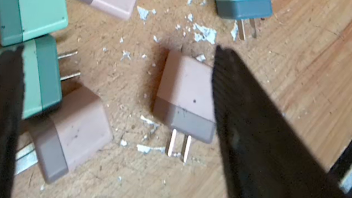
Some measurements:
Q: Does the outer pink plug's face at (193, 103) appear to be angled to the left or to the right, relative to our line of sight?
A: to the right
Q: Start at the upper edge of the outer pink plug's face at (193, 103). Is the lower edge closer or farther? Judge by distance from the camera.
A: farther
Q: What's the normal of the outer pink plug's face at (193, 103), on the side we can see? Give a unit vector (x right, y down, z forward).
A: [0.43, 0.18, -0.88]
